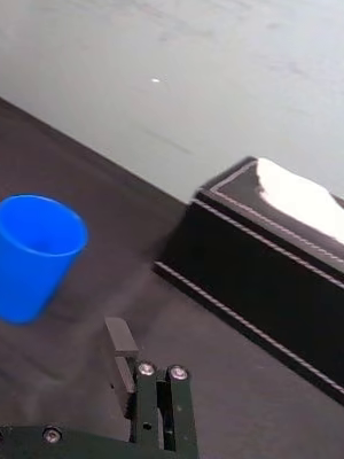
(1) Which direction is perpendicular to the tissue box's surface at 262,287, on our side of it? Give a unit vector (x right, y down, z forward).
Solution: x=-0.43, y=0.35, z=-0.83
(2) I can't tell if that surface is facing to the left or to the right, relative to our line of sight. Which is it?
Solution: left
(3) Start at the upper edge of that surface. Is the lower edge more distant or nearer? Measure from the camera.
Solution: more distant
